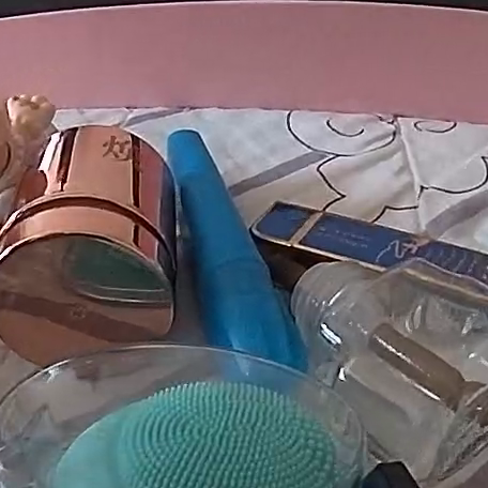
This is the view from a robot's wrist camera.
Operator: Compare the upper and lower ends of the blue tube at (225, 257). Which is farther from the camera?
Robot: The upper end.
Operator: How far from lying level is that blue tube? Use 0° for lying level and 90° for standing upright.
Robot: 4 deg.
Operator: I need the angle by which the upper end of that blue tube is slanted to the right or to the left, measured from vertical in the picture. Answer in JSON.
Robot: {"direction": "left", "degrees": 20}
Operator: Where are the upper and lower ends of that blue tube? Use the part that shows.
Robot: (179, 130) and (270, 384)
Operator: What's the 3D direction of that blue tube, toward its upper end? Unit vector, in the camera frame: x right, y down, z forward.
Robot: (-0.25, -0.64, 0.72)
